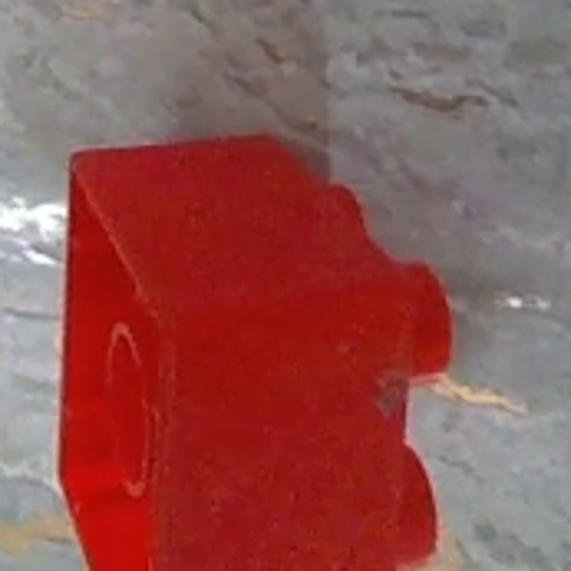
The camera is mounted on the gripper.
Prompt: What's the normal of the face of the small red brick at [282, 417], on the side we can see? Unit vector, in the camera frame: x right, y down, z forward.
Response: [0.36, 0.46, -0.81]

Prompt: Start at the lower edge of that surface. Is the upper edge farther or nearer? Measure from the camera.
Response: Nearer.

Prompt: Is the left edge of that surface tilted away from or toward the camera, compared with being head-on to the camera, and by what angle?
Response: 25 deg toward the camera.

